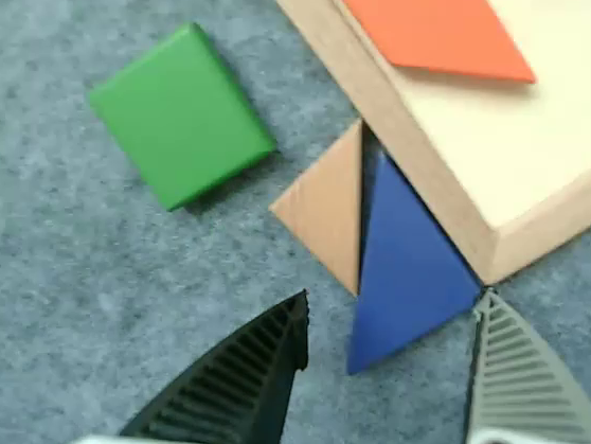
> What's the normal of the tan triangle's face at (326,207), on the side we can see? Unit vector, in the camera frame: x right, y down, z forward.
x=-0.15, y=0.27, z=-0.95
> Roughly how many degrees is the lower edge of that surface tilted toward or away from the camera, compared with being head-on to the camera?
Away by 14 degrees
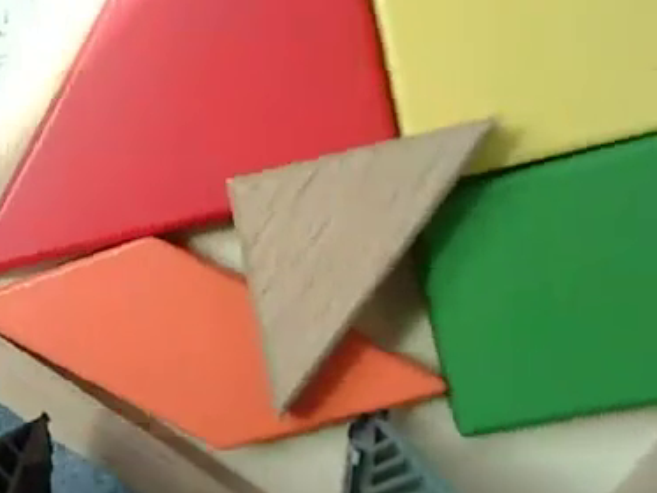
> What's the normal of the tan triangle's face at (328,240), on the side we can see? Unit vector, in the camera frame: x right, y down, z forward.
x=-0.01, y=0.06, z=-1.00
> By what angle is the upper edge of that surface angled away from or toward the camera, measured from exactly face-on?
Toward by 3 degrees
